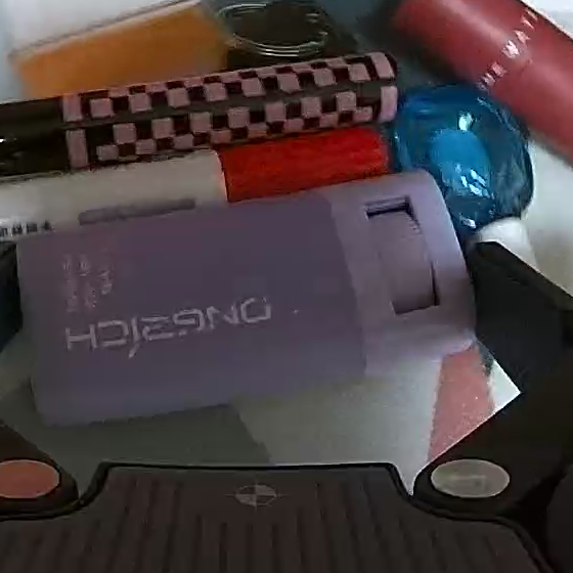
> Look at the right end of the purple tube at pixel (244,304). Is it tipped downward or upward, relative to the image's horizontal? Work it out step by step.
Ends: right (462,254); left (24,342)
Result: up
